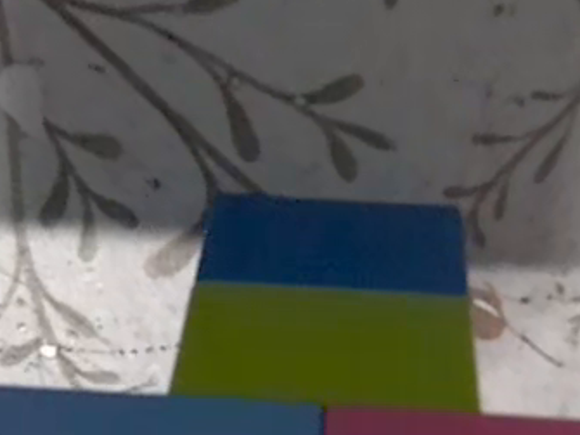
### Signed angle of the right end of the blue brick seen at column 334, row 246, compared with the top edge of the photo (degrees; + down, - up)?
4

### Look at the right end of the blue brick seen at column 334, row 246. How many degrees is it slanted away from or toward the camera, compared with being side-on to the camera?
3 degrees toward the camera

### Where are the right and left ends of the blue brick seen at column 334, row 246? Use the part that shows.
column 470, row 254 and column 198, row 237

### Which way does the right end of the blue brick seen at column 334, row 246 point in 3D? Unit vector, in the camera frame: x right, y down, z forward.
x=0.99, y=0.06, z=-0.09

